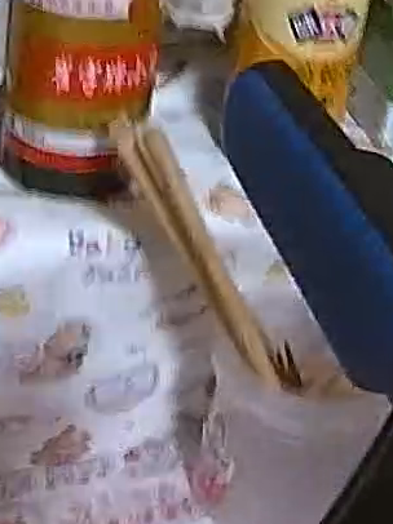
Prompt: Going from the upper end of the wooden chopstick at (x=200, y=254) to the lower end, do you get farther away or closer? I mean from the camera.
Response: farther away

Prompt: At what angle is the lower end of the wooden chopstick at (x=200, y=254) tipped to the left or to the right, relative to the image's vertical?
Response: 30° right

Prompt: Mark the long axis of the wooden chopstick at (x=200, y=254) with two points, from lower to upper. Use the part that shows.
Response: (x=275, y=389) and (x=122, y=118)

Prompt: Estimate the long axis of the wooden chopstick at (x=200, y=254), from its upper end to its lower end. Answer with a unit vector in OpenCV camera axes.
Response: (0.44, 0.75, 0.50)

